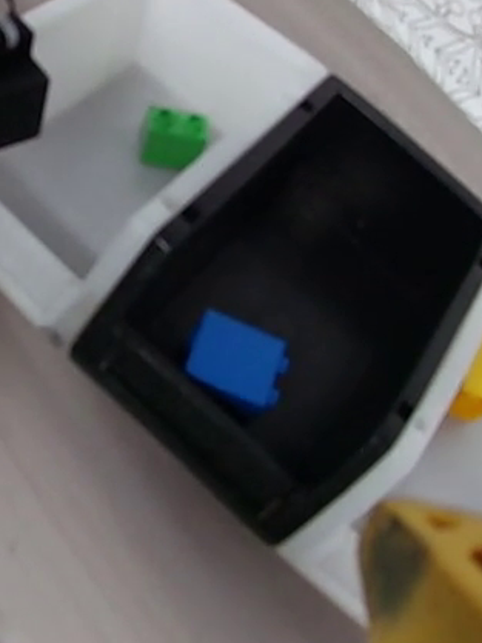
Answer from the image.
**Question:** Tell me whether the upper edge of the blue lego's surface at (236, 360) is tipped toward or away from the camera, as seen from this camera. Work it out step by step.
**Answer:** Normal (right, down, forward): [0.33, -0.35, -0.88]
Result: away

